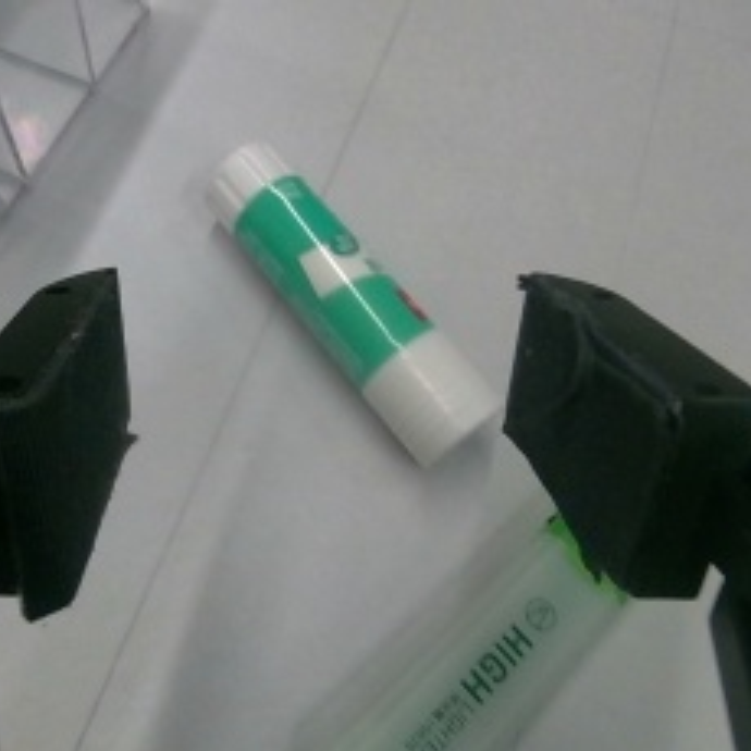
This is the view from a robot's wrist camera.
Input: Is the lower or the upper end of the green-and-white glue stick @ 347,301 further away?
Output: upper
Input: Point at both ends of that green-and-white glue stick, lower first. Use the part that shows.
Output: 465,440 and 227,160
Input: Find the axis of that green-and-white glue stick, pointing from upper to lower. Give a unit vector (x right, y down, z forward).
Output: x=0.62, y=0.76, z=-0.20
